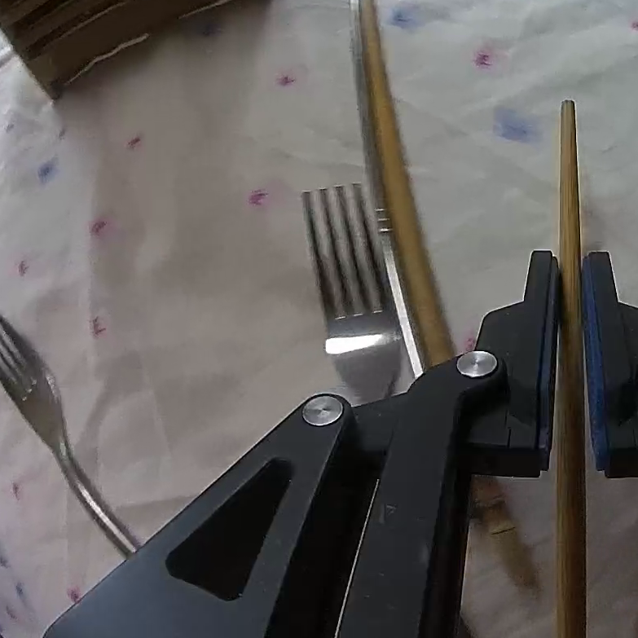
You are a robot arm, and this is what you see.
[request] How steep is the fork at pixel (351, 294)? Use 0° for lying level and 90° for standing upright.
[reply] 0°
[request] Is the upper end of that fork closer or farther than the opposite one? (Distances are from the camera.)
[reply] farther
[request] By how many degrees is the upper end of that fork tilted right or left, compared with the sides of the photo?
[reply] 12° left
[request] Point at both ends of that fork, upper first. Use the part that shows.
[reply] (332, 186) and (379, 400)
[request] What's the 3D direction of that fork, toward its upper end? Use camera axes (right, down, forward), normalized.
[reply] x=-0.16, y=-0.95, z=0.27
